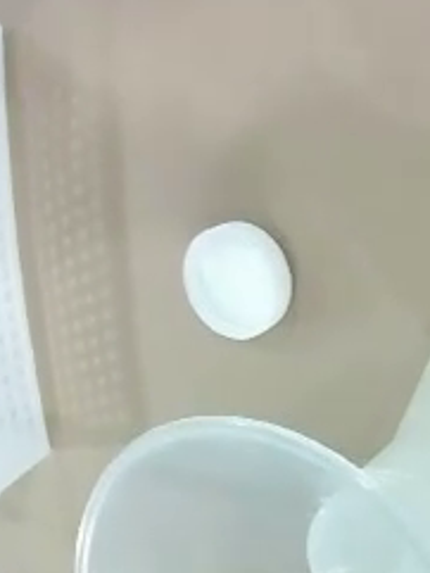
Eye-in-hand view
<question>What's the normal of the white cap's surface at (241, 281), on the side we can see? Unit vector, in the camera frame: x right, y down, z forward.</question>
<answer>[-0.55, 0.26, -0.79]</answer>
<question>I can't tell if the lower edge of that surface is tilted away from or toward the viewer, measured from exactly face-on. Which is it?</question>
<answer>away</answer>
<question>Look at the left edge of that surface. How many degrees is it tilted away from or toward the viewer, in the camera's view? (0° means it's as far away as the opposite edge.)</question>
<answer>away by 33 deg</answer>
